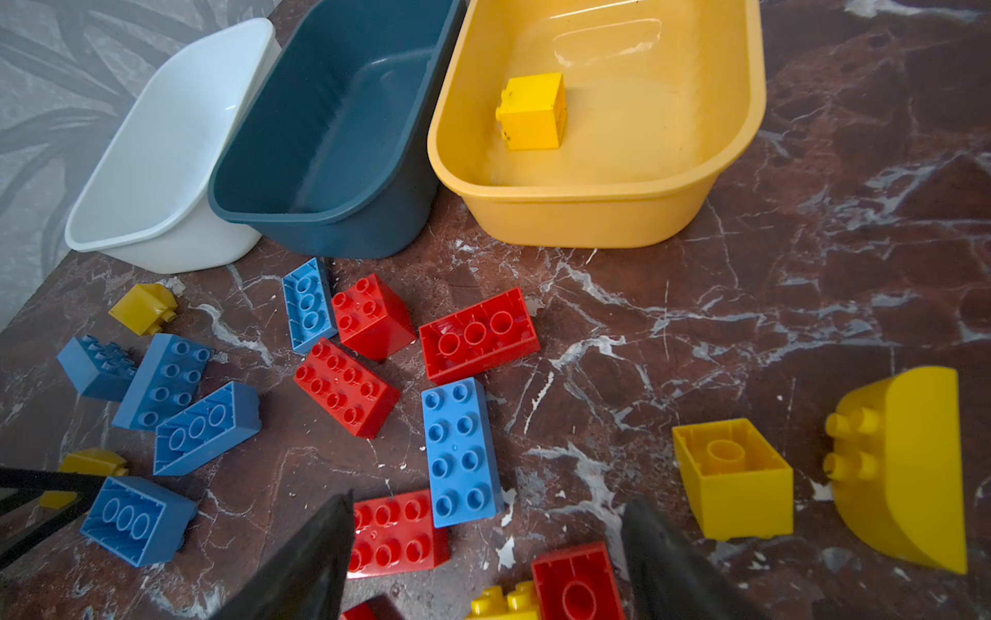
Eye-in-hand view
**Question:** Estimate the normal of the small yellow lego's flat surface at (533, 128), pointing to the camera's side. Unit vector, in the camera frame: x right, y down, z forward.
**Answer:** x=-0.22, y=0.90, z=-0.38

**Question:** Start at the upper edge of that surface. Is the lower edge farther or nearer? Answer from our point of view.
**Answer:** farther

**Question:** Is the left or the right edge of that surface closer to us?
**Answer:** the right edge

